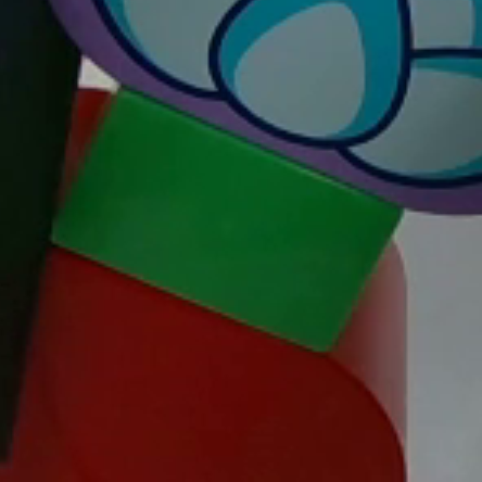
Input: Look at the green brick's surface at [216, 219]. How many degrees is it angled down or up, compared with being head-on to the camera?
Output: Down by 32°.
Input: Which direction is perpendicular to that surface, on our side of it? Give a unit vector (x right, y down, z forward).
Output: [-0.14, 0.53, -0.84]
